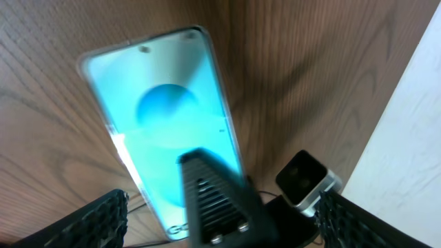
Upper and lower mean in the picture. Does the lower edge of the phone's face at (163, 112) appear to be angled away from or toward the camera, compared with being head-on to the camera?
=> Away.
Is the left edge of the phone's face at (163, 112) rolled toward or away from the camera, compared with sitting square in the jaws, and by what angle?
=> Toward by 8°.
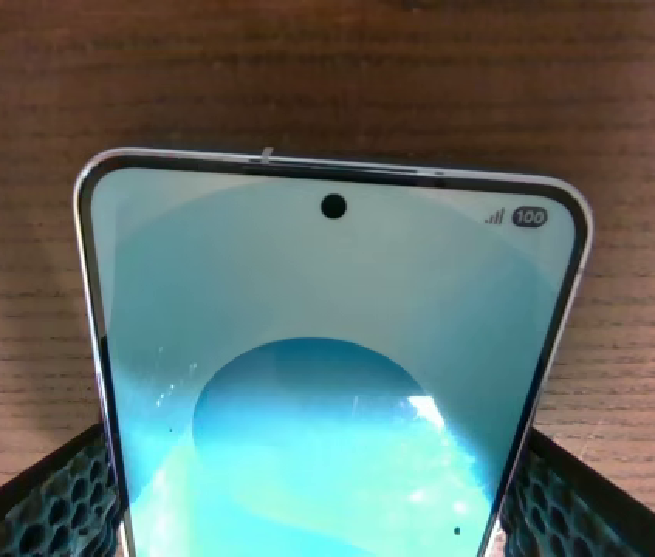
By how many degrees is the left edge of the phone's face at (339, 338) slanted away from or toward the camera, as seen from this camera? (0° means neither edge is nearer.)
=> Toward by 2°.
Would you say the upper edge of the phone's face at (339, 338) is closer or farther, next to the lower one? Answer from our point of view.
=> Closer.
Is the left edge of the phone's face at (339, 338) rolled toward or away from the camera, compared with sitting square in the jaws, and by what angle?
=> Away by 1°.
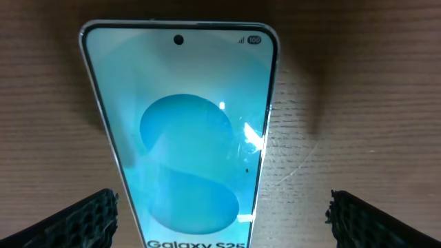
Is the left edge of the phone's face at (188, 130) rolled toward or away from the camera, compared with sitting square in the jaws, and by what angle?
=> 0°.
